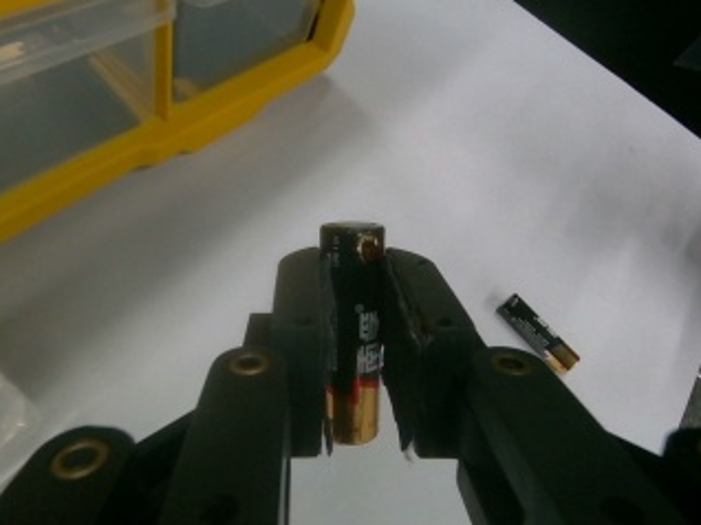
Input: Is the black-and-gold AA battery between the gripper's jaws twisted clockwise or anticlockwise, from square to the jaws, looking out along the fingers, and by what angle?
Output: Anticlockwise by 2°
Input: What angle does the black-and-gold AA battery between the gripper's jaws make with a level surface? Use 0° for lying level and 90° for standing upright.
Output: 36°
